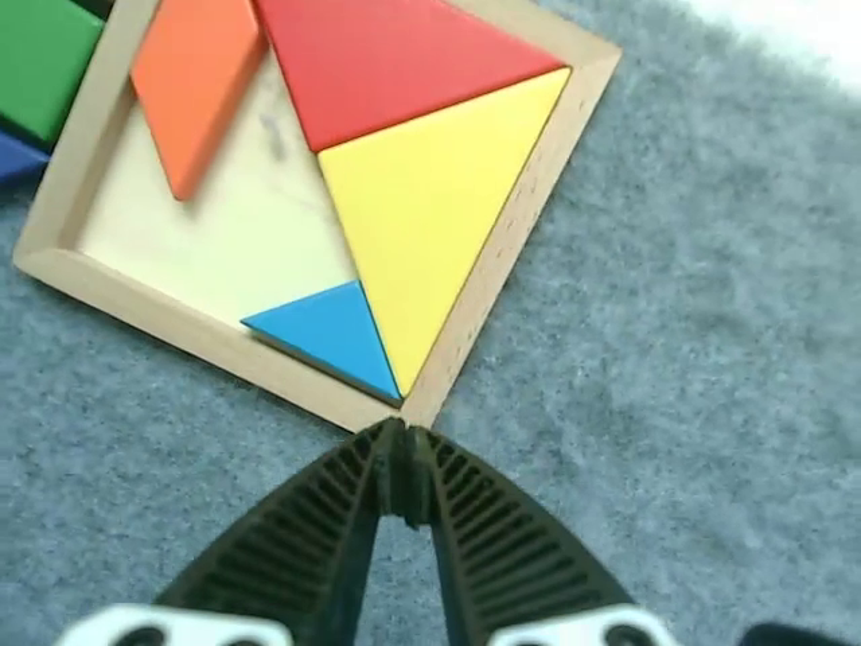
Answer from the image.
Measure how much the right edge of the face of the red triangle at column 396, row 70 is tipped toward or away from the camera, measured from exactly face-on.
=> 4° toward.
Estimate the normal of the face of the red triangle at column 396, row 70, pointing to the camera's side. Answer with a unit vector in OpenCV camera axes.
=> [-0.02, 0.11, -0.99]
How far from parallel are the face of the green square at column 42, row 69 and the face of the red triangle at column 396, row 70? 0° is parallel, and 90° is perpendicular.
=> 2°.
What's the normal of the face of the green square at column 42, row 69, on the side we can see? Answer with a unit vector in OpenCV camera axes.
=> [0.00, 0.14, -0.99]
